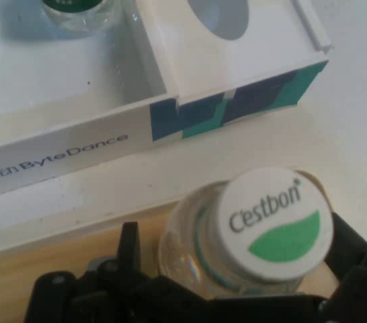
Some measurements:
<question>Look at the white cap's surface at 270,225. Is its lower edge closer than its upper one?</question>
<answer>yes</answer>
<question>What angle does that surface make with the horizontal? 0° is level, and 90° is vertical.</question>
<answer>3 deg</answer>
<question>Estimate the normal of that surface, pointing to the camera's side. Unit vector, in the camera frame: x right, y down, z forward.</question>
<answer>x=0.05, y=-0.33, z=-0.94</answer>
